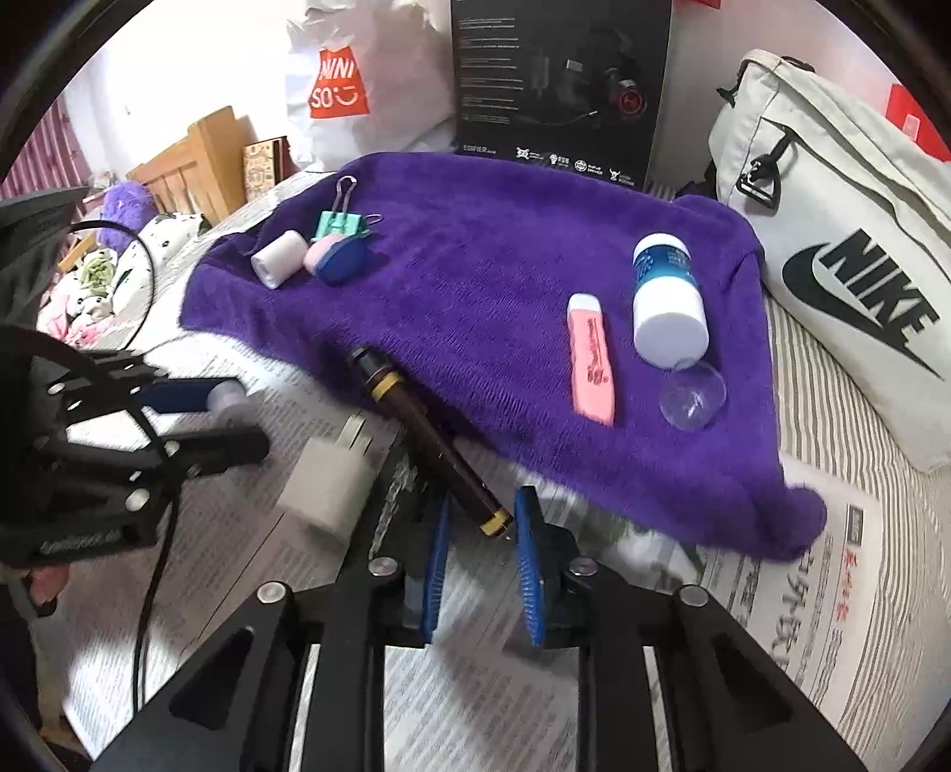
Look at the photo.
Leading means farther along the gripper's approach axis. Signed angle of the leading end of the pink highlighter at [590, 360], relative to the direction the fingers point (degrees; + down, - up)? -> -42
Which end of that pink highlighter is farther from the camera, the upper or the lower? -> upper
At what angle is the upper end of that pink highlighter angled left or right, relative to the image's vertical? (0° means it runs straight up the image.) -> 5 degrees left
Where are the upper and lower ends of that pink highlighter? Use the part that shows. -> [583, 293] and [594, 427]
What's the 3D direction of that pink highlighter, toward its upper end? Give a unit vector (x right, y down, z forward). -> (0.13, -0.80, 0.59)
